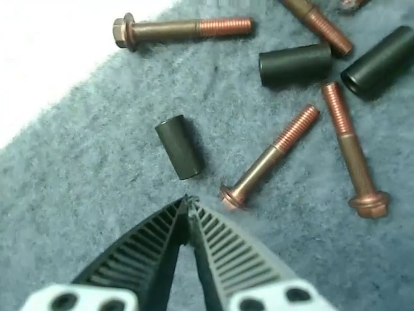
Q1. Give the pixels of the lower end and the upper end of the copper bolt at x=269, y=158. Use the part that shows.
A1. x=225, y=206 and x=316, y=108

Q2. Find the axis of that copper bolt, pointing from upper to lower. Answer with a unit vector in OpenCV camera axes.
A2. [-0.66, 0.74, 0.13]

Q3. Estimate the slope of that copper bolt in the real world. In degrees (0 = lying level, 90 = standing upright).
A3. 6°

